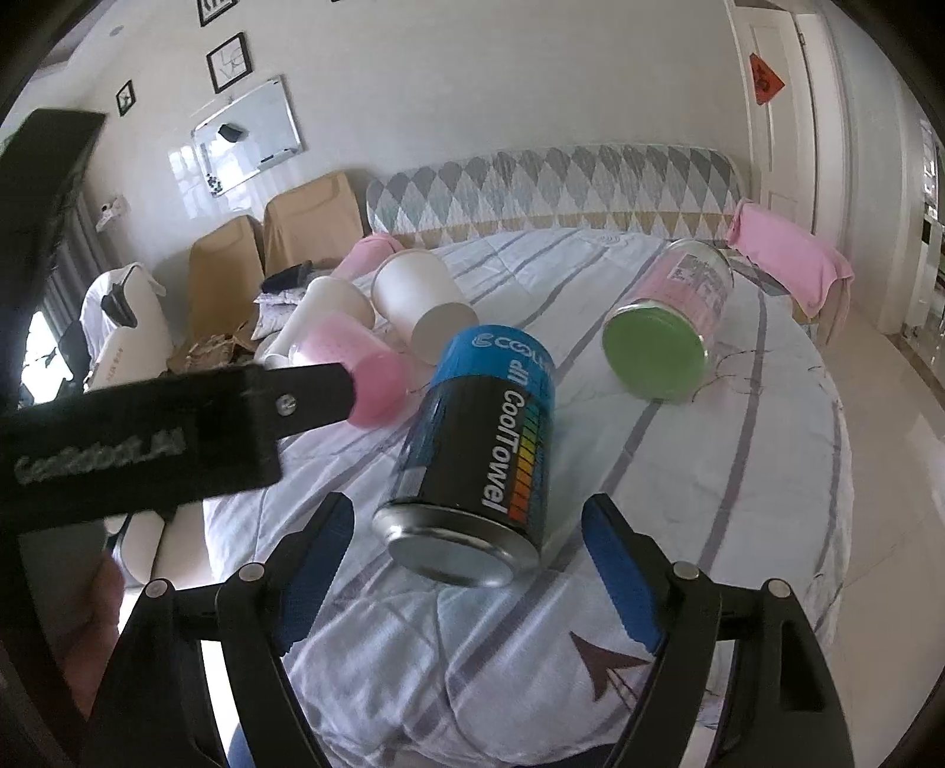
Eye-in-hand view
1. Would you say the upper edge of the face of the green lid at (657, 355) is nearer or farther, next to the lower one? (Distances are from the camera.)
nearer
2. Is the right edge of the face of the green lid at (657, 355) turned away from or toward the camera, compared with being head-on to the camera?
toward
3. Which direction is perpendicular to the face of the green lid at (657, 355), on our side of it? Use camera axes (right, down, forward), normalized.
(-0.62, 0.58, -0.52)
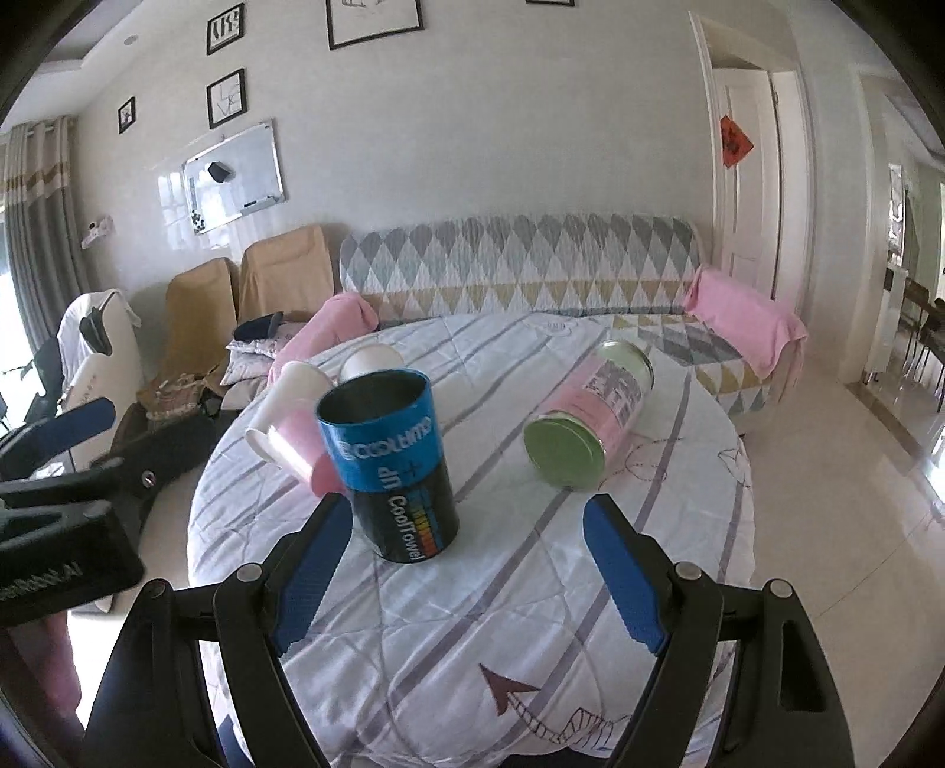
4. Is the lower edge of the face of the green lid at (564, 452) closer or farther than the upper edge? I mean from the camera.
farther
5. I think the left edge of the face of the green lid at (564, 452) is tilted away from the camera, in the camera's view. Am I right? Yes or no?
yes
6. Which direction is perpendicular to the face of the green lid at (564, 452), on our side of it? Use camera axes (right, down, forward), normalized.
(-0.58, 0.48, -0.66)
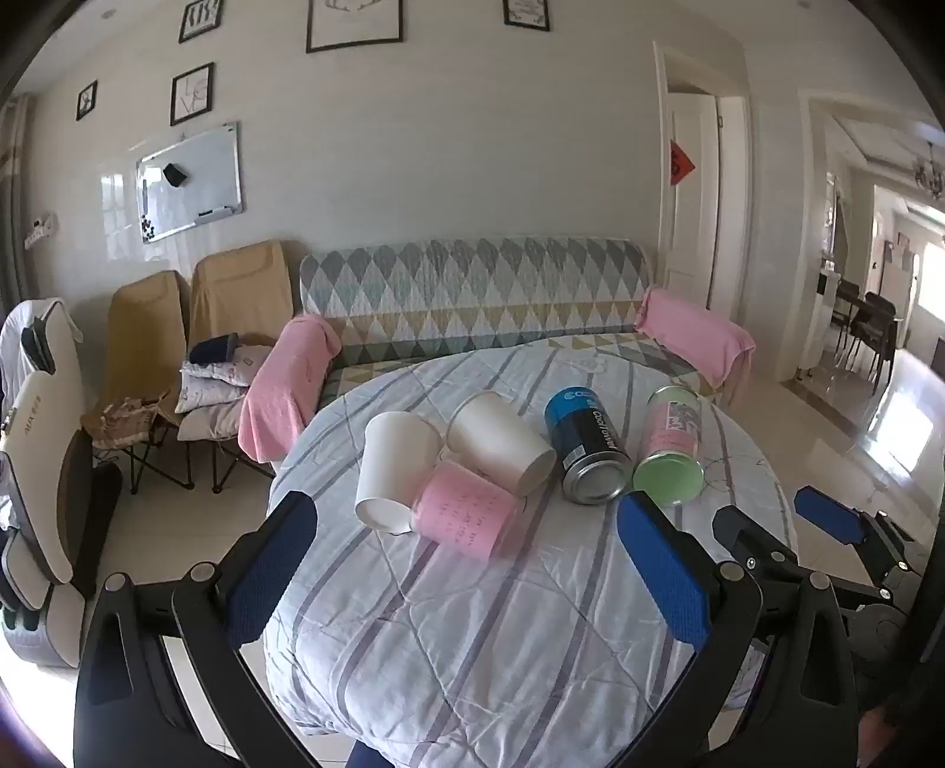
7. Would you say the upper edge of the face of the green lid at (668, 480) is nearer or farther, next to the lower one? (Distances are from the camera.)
nearer
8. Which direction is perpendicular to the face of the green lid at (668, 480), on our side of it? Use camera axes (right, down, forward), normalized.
(-0.45, 0.44, -0.78)
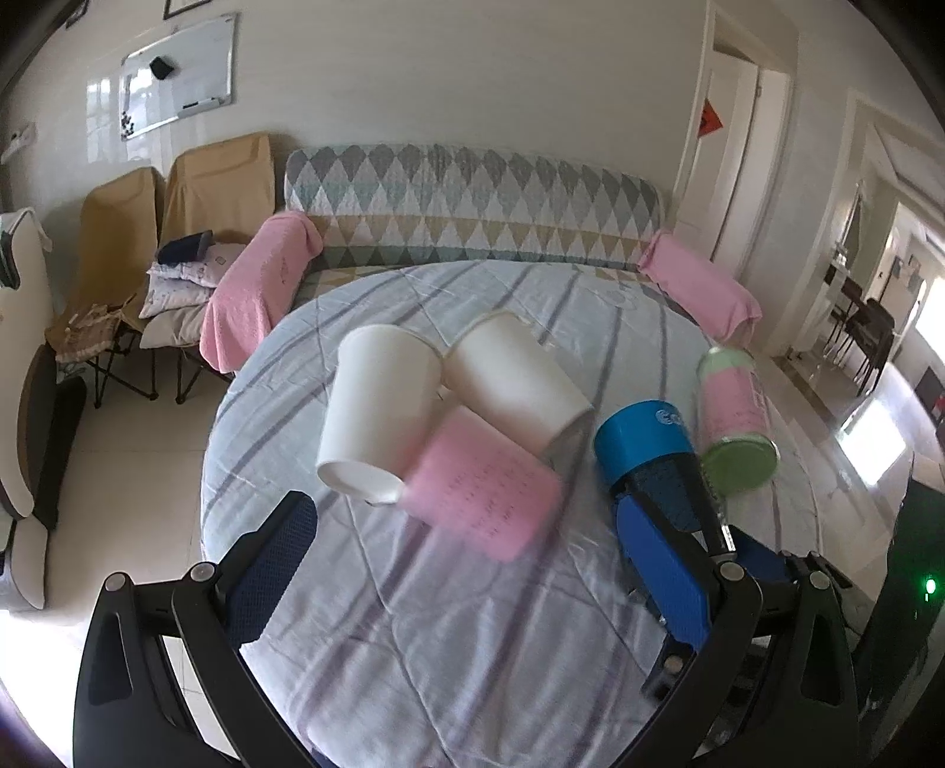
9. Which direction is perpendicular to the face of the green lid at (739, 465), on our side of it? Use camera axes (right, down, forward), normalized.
(-0.42, 0.57, -0.70)
